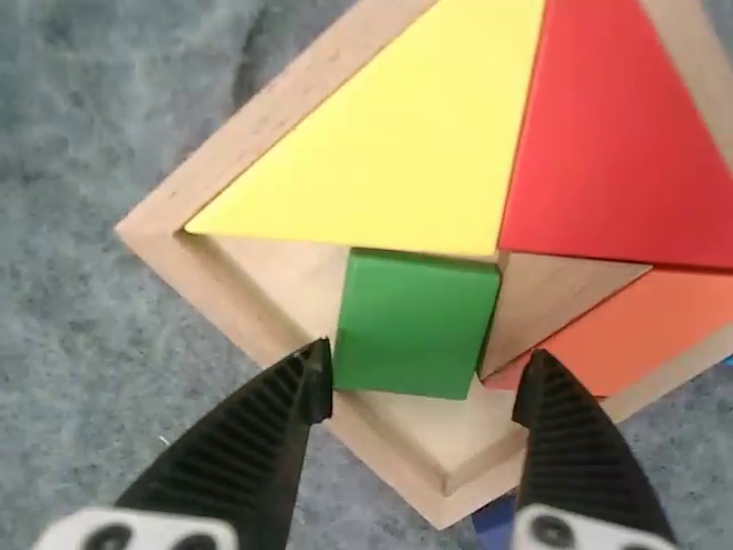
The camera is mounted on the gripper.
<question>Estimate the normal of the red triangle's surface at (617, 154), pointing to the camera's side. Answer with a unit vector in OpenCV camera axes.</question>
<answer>(0.05, 0.41, -0.91)</answer>
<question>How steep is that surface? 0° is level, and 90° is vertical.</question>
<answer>2°.</answer>
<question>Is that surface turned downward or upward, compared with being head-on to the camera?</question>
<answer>Downward.</answer>
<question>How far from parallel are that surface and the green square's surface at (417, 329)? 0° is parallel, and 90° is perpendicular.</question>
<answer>1°.</answer>
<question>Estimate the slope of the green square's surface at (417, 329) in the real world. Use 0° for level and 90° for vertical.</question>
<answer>1°.</answer>
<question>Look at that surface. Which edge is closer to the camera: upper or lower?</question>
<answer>The upper edge.</answer>
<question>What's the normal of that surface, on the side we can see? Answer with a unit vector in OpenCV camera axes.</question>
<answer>(0.06, 0.41, -0.91)</answer>
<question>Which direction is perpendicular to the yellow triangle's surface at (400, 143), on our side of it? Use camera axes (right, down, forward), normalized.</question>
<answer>(0.04, 0.40, -0.92)</answer>
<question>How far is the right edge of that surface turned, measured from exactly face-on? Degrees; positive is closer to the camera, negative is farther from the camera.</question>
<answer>-6</answer>
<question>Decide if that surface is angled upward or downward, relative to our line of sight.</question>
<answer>Downward.</answer>
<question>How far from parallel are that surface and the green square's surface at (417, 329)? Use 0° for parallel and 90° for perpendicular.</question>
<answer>1°.</answer>
